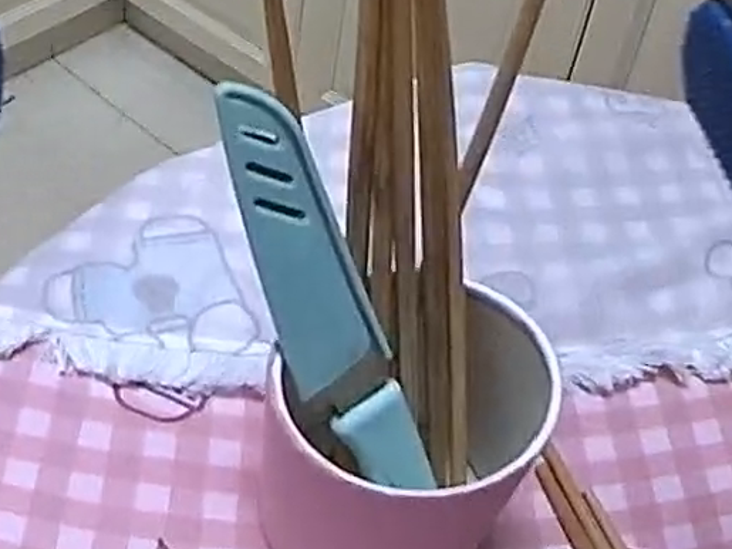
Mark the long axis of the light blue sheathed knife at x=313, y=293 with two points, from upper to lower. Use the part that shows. x=236, y=79 and x=400, y=501
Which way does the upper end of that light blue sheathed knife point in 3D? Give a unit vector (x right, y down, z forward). x=-0.28, y=-0.82, z=-0.50
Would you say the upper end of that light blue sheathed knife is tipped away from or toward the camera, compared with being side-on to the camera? Toward the camera
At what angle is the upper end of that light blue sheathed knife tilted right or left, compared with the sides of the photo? Left by 21 degrees
